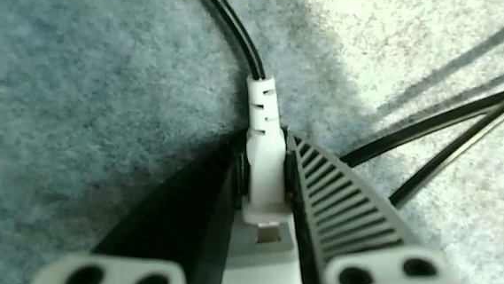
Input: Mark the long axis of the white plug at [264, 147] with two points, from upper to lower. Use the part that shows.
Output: [261, 76] and [268, 223]
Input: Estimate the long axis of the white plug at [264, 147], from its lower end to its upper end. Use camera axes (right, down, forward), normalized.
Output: x=-0.05, y=-0.95, z=-0.32
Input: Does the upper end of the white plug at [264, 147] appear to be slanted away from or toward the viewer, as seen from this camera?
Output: Toward the viewer.
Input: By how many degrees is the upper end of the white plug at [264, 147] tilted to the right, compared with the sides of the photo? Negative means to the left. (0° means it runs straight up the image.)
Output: -3
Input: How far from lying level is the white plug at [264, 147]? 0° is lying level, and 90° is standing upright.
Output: 9 deg.
